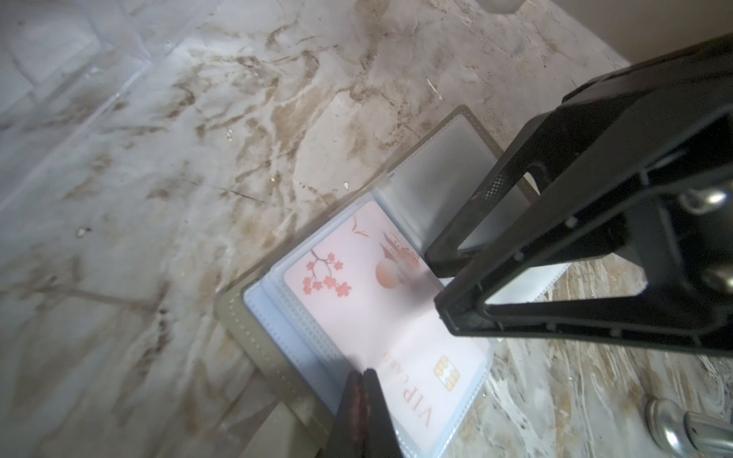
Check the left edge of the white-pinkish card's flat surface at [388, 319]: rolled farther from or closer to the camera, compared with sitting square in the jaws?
closer
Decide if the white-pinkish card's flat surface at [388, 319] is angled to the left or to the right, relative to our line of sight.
right
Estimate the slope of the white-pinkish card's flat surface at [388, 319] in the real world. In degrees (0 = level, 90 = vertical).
1 degree
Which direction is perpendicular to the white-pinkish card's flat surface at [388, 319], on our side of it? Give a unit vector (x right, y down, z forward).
(0.37, -0.34, -0.87)
